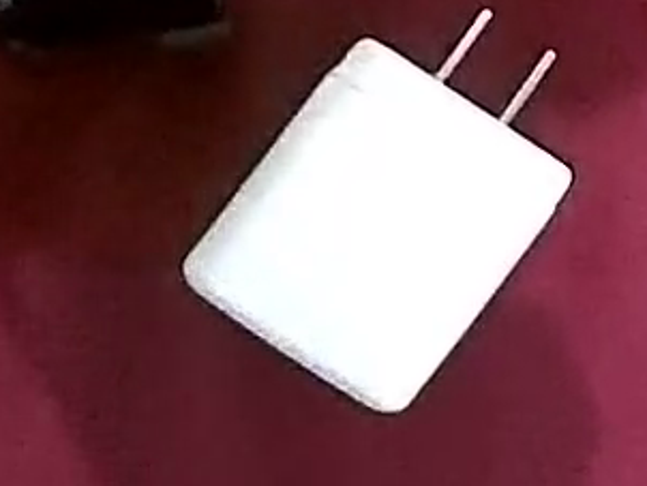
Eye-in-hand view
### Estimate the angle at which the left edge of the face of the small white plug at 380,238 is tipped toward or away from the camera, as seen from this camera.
4 degrees toward

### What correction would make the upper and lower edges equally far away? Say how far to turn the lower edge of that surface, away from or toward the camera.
Turn it 5 degrees toward the camera

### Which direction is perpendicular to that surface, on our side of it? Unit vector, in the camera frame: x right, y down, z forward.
(0.02, 0.10, -0.99)

